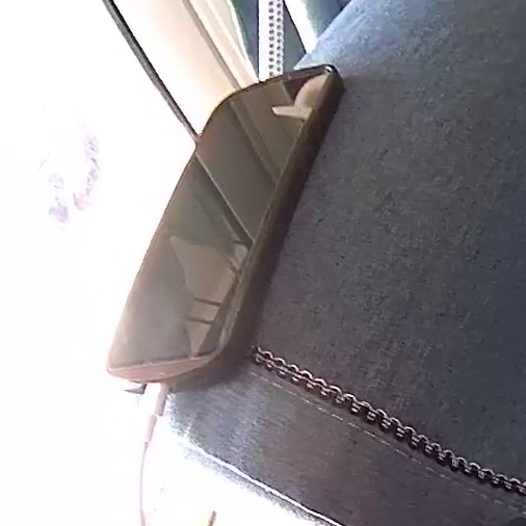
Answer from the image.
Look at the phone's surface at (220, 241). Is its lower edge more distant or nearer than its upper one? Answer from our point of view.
nearer
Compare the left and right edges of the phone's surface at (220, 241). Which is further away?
left
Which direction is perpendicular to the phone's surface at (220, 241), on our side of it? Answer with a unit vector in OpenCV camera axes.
(-0.51, -0.62, -0.60)
